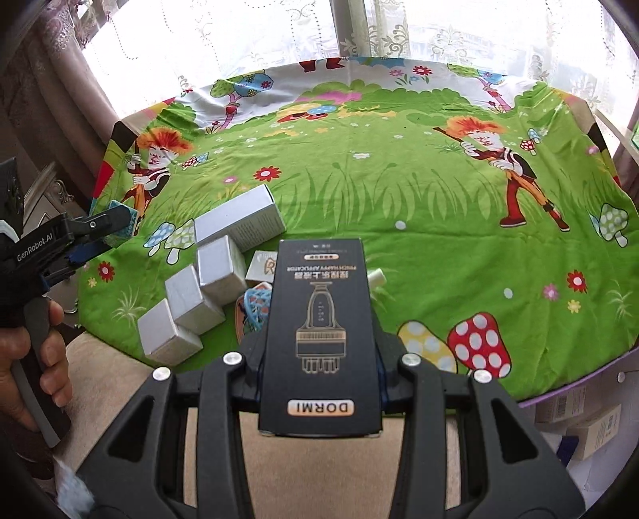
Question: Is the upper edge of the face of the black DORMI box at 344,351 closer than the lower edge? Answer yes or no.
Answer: no

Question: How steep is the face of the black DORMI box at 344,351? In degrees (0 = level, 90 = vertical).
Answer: 10 degrees

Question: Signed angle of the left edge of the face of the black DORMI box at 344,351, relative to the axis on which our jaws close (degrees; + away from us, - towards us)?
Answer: 1

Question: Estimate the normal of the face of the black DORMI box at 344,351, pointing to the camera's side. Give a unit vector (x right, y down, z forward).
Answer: (-0.03, -0.61, -0.79)

